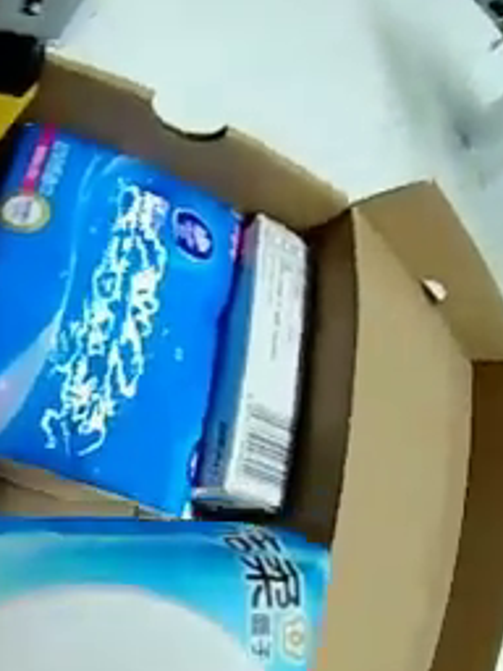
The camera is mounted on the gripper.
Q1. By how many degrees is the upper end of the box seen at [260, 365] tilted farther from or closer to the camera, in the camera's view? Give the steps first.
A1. Ends: upper [274, 218]; lower [232, 512]
Axis, lower to upper (right, down, forward): x=0.16, y=-0.88, z=0.44
Result: farther by 25°

